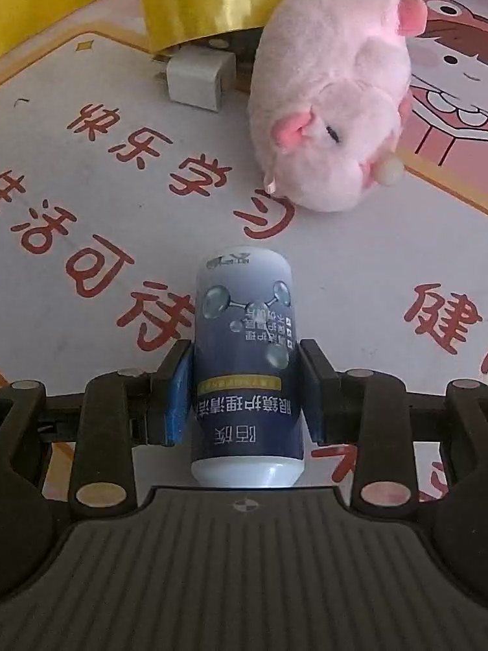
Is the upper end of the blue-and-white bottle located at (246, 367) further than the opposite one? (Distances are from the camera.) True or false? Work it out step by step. Ends: upper (245, 247); lower (246, 487)
Axis, lower to upper (right, down, forward): (0.00, -0.92, 0.38)
Result: true
